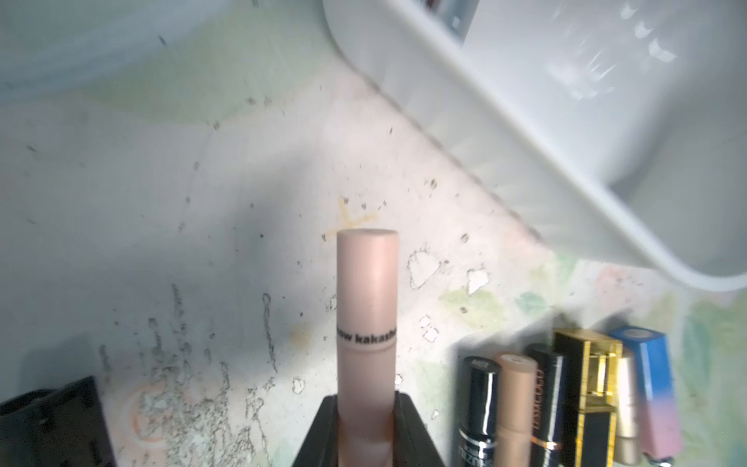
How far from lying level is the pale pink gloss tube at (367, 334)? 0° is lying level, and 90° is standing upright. 6 degrees.
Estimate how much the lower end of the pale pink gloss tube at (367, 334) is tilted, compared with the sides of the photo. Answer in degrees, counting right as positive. 0
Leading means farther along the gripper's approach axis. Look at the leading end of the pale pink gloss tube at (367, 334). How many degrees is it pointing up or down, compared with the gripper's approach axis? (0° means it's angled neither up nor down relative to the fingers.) Up by 72 degrees.
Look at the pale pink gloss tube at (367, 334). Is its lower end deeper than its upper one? Yep.
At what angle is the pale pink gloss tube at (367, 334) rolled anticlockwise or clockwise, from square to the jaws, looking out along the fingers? 0 degrees.
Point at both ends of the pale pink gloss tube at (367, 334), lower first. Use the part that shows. (368, 466) and (366, 229)
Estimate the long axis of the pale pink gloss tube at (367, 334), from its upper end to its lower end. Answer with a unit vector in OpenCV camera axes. x=0.00, y=1.00, z=0.09
